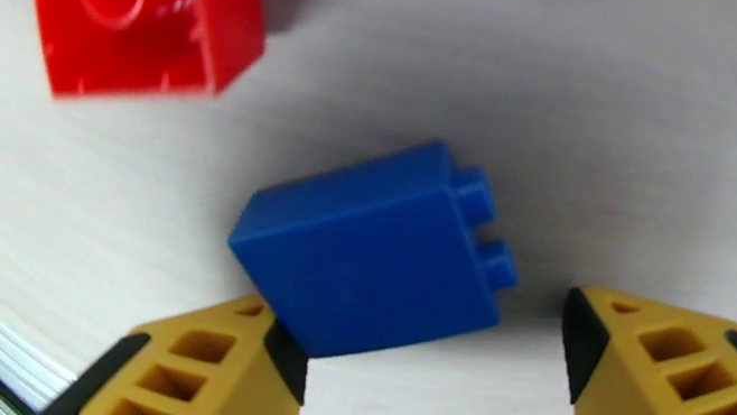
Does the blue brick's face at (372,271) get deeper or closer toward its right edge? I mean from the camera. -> closer
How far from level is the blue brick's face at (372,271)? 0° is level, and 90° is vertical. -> 1 deg
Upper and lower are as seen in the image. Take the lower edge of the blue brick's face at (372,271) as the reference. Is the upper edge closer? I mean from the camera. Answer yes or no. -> yes
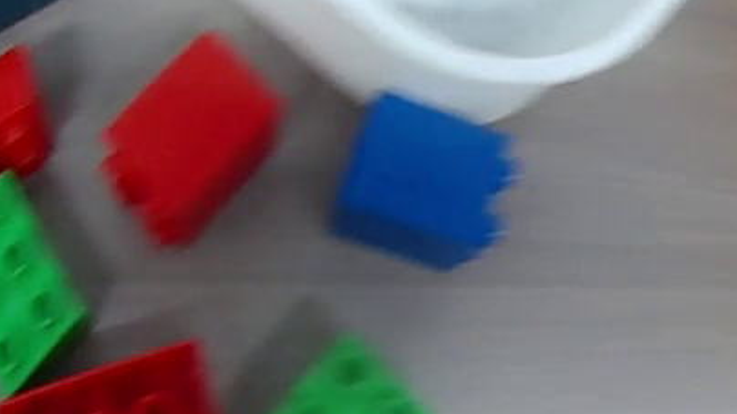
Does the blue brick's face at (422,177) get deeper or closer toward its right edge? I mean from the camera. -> deeper
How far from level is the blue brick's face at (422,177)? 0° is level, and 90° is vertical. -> 2 deg
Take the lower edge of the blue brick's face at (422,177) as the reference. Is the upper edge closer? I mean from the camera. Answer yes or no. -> no
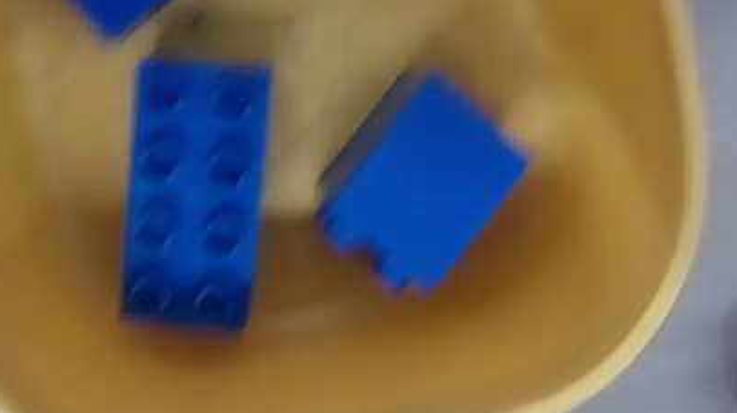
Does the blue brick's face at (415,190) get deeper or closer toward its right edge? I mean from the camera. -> deeper
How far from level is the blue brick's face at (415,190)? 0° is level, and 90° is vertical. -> 5 deg
